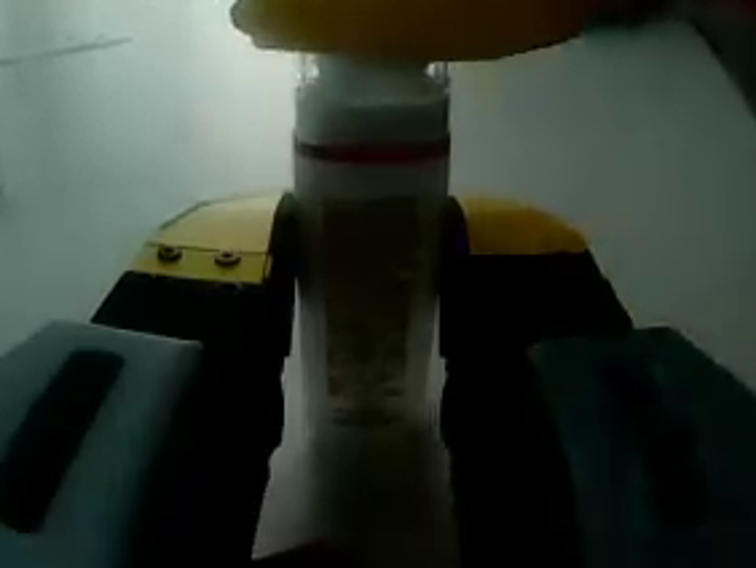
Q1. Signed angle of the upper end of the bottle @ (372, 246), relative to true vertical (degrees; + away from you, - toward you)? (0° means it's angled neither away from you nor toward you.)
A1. 7

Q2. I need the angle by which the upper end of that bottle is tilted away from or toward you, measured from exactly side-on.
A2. toward me by 29°

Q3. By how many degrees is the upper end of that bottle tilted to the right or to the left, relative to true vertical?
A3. to the left by 2°

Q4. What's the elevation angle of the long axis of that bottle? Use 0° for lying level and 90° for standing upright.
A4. 83°

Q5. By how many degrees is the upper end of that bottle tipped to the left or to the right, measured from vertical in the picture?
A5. 0°

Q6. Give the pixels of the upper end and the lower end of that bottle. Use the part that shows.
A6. (371, 56) and (371, 430)

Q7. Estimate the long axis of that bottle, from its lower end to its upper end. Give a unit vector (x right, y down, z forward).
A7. (0.00, -0.87, -0.49)

